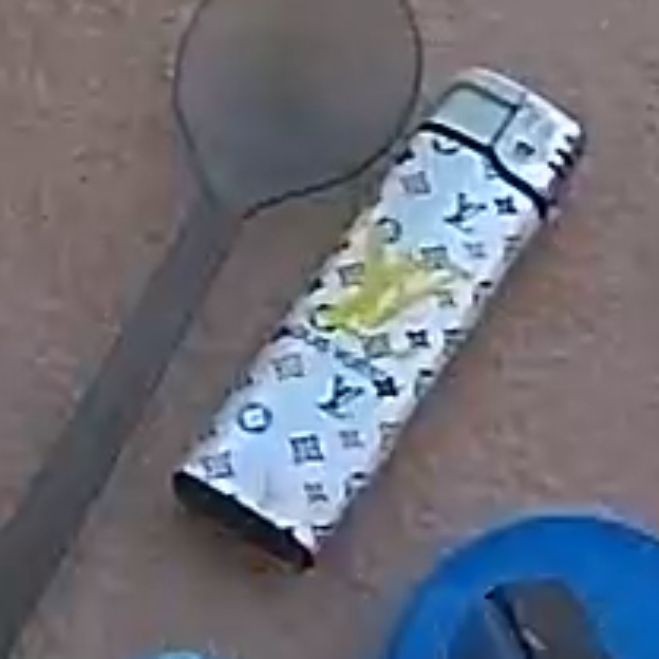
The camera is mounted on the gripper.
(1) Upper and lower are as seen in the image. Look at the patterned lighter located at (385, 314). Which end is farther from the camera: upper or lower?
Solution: The upper end.
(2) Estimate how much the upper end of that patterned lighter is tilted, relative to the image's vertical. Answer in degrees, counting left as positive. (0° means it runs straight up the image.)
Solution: -35
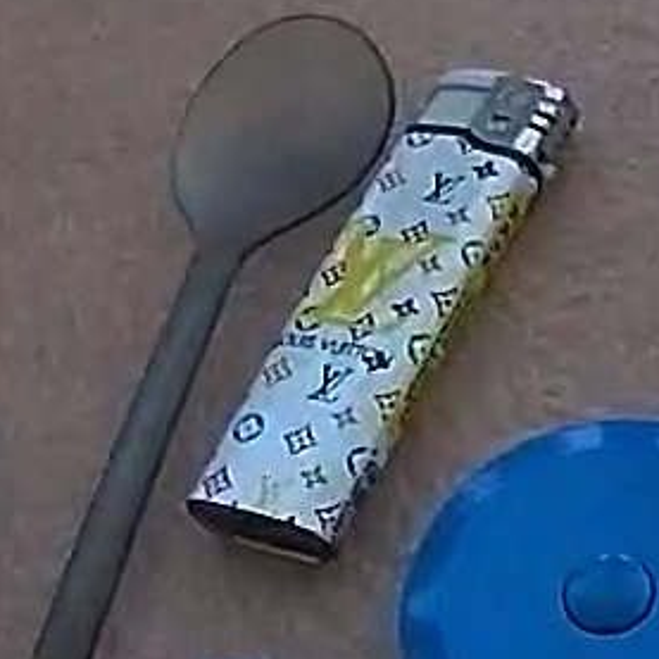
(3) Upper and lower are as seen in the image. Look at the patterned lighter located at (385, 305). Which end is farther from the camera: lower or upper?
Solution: The upper end.
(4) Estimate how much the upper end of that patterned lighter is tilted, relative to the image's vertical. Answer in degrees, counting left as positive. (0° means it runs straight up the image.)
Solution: -29
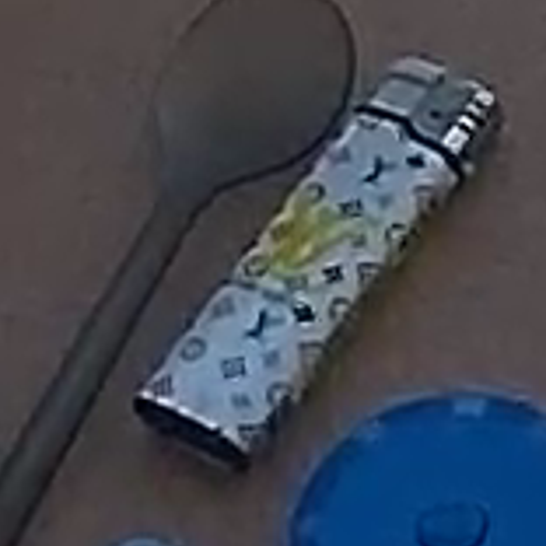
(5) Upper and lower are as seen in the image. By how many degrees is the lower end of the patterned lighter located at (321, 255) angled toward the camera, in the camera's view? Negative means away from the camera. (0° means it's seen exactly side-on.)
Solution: 26
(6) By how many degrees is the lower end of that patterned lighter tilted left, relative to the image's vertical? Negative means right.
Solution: 36
